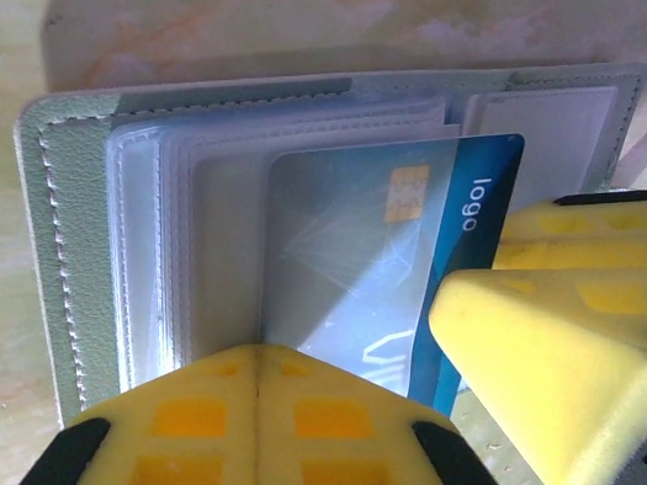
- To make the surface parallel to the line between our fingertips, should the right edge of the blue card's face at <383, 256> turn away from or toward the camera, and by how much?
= turn it 18° toward the camera
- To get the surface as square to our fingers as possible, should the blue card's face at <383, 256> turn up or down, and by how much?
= turn it 3° down
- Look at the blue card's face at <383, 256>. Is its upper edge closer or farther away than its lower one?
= closer
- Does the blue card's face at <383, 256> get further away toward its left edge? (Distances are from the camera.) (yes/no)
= no
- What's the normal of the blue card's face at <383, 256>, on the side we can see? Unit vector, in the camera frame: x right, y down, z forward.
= [0.41, 0.51, -0.76]
